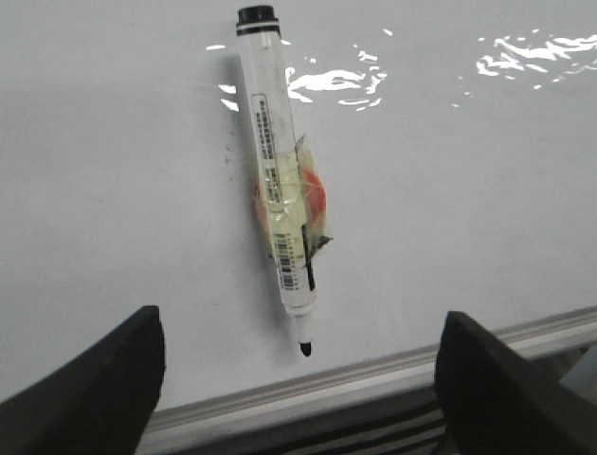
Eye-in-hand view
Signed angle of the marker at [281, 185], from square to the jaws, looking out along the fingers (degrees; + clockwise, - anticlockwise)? -10
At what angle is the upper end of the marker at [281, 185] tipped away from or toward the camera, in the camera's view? toward by 14°
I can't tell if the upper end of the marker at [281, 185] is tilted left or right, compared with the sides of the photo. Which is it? left
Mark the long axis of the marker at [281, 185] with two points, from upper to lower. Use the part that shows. [253, 6] and [308, 355]
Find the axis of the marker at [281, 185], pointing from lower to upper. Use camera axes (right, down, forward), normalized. (-0.14, -0.94, -0.30)
